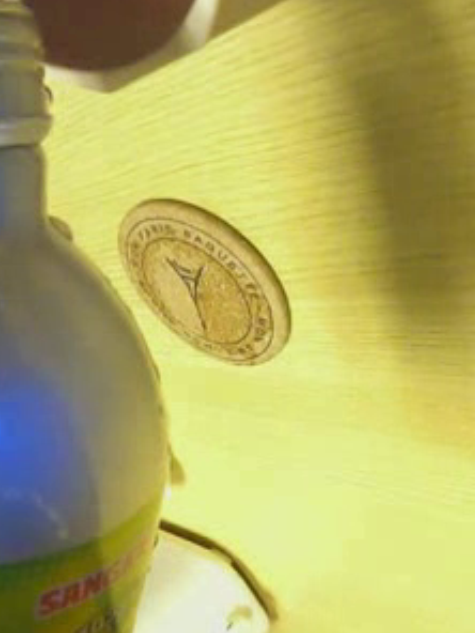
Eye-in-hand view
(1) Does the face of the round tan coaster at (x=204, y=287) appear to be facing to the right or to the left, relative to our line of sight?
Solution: Left
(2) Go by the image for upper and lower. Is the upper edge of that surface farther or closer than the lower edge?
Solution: Closer
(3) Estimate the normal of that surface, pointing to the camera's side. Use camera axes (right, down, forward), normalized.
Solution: x=-0.57, y=0.60, z=-0.57
